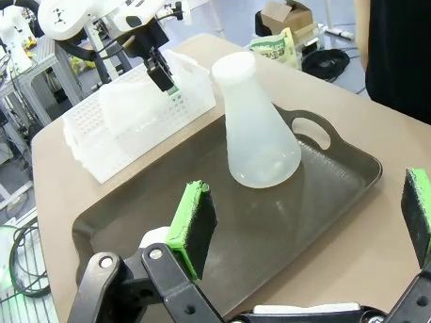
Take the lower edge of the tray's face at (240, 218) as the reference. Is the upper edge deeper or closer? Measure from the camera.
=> deeper
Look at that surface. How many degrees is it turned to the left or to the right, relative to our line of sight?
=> 22° left
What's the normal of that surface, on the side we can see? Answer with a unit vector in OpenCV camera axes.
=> (-0.35, -0.68, -0.65)
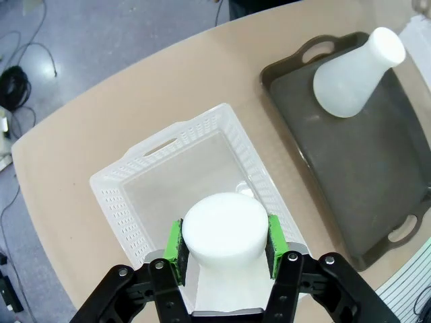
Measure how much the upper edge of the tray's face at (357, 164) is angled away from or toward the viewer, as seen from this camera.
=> 6° away
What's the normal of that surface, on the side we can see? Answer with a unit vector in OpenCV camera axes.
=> (0.03, -0.10, -0.99)
